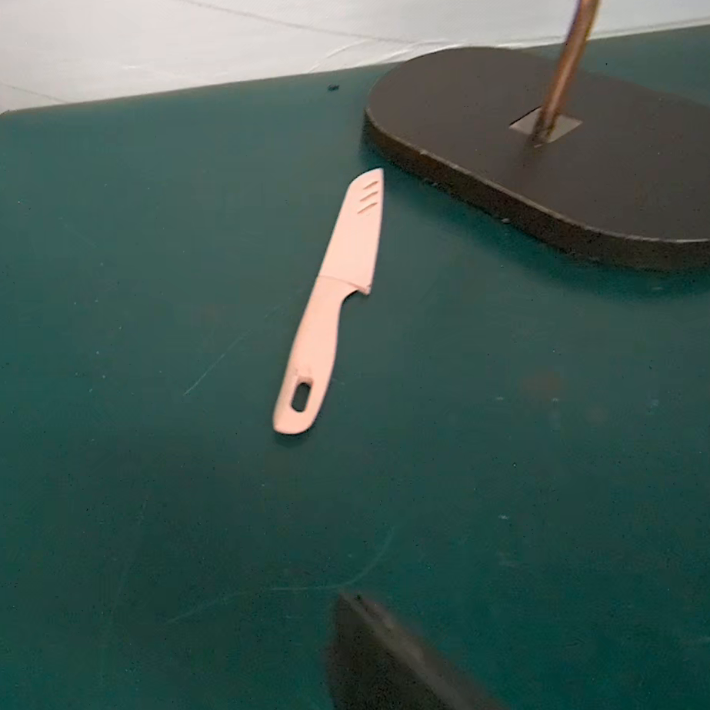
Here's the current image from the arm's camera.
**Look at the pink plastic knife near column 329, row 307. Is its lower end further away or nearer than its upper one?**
Nearer

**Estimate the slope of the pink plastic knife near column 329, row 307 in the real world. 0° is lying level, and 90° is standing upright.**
1°

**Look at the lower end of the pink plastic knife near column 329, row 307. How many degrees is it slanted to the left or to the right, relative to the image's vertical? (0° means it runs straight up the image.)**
Left by 19°

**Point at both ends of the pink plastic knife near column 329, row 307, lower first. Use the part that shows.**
column 285, row 435 and column 376, row 168

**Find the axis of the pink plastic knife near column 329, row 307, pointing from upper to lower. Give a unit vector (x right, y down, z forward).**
x=-0.22, y=0.76, z=-0.61

